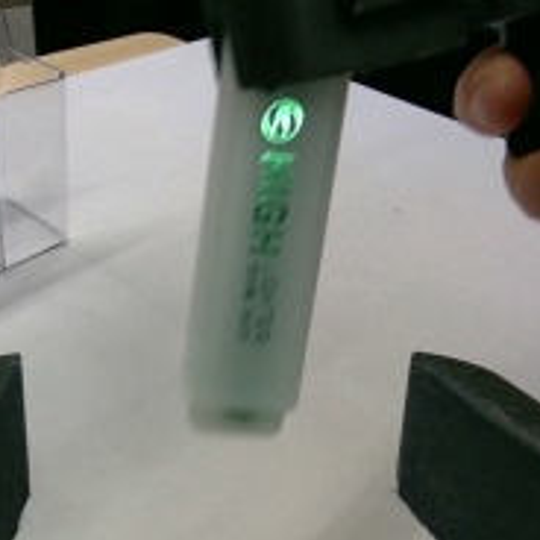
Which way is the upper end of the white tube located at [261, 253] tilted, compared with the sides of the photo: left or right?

Right

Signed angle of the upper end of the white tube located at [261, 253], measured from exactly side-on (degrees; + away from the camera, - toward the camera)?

-8

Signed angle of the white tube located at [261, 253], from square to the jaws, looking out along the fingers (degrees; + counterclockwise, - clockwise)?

-6

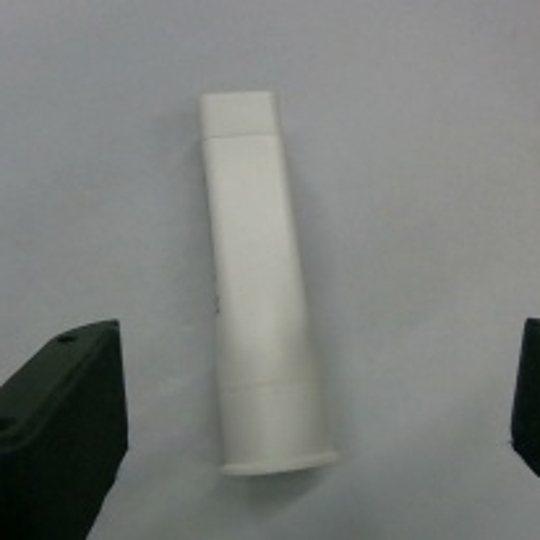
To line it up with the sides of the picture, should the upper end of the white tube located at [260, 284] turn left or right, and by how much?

Turn it 7 deg right

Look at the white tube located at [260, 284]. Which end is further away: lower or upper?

Upper

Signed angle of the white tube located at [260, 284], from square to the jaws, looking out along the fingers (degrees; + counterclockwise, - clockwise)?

8

